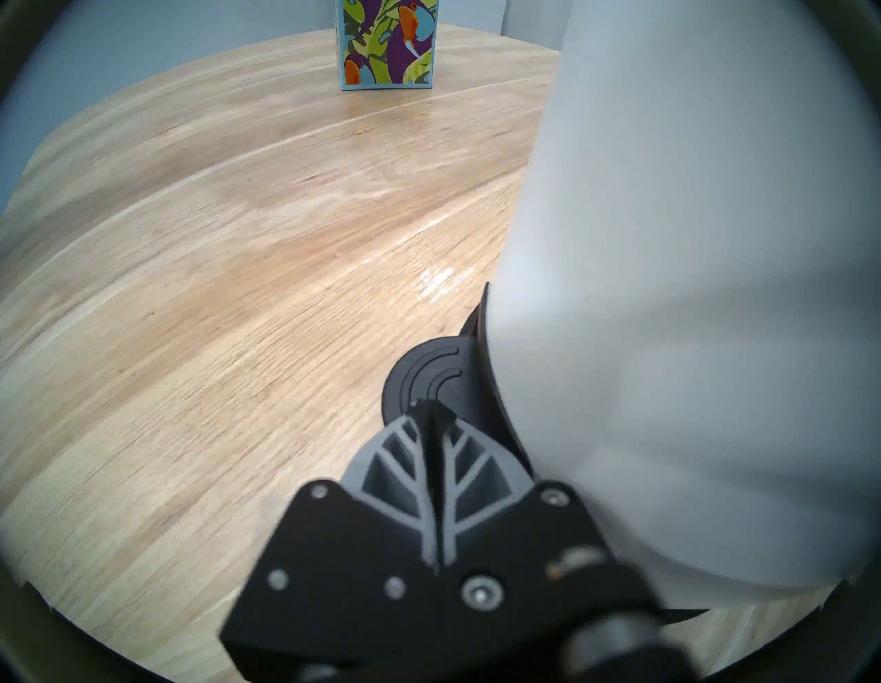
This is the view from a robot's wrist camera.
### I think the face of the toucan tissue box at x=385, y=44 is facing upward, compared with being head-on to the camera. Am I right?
no

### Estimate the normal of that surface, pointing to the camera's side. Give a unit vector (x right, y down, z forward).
(0.24, 0.82, -0.53)

